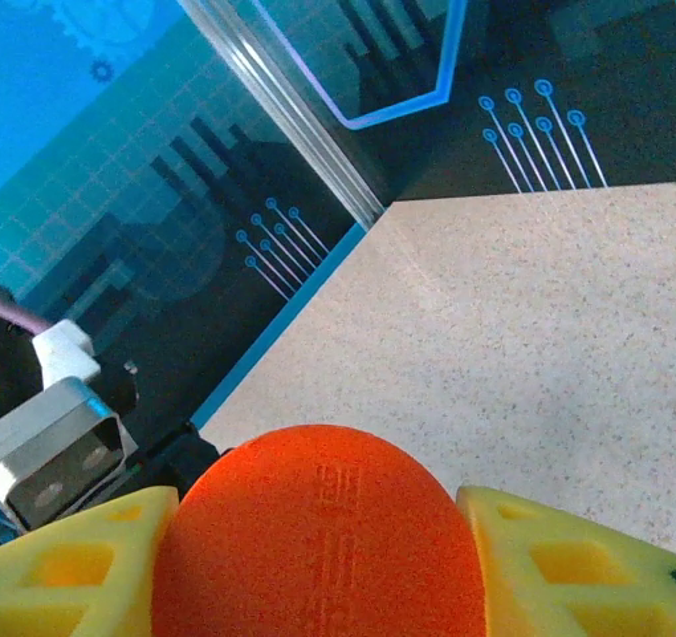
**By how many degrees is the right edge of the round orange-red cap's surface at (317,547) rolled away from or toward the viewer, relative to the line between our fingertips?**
2 degrees away

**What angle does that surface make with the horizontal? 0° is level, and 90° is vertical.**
43 degrees

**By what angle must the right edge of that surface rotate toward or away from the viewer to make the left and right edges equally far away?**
turn it 1 degree toward the viewer

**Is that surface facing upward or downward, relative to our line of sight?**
up

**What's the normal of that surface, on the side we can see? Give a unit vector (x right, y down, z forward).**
[0.05, -0.60, -0.80]

